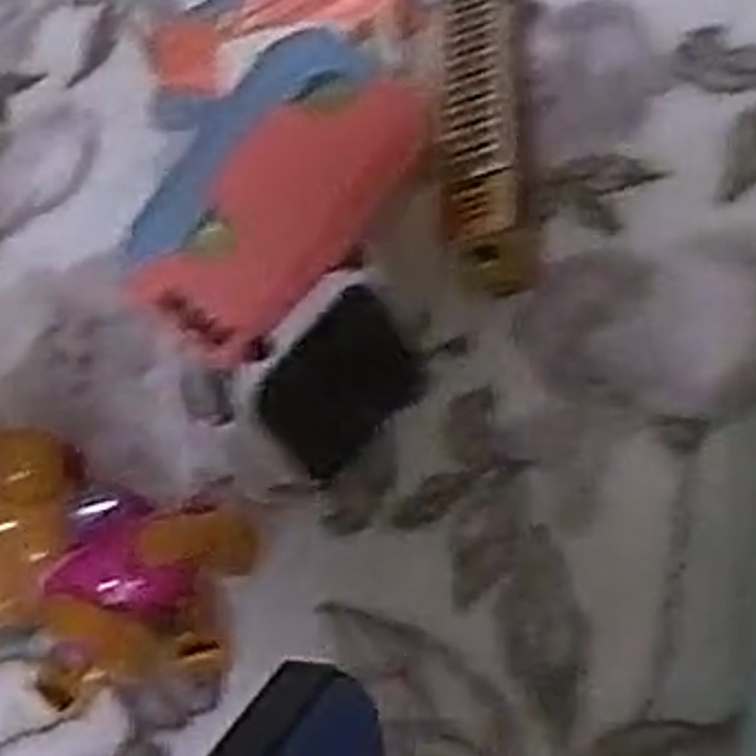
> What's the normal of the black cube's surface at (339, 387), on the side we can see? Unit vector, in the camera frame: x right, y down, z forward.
[0.53, 0.40, -0.74]
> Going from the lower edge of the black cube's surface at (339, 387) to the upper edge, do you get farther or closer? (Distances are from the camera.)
closer
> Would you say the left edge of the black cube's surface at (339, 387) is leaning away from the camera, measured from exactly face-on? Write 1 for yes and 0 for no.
0
